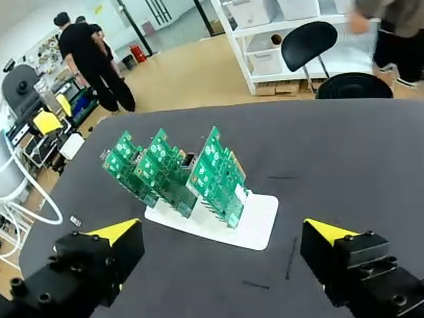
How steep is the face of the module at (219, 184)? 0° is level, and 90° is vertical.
90 degrees.
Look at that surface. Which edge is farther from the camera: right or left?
Right.
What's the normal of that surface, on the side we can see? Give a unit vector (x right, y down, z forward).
[0.83, 0.05, -0.56]
